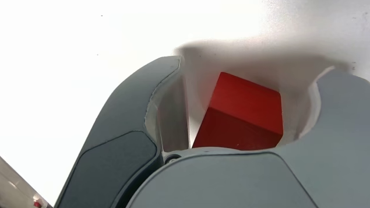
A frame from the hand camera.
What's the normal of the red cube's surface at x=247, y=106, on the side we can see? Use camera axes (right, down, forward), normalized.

[0.23, -0.69, -0.68]

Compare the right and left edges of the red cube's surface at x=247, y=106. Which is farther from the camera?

The right edge.

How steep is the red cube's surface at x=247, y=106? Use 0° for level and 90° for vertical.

89 degrees.

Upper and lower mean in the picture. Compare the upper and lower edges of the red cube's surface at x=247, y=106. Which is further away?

The upper edge.

